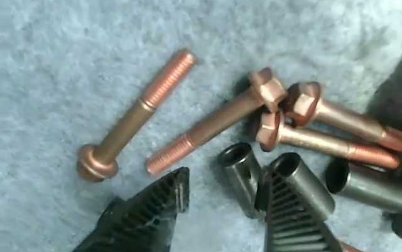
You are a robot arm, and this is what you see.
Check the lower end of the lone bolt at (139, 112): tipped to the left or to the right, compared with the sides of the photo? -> left
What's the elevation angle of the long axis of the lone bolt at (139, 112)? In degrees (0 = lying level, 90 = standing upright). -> 4 degrees
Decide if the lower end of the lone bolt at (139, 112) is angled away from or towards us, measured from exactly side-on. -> away
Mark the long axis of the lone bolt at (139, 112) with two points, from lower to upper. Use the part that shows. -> (85, 179) and (189, 51)
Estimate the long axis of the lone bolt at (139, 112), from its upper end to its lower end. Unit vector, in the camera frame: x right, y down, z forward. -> [-0.64, 0.71, 0.27]
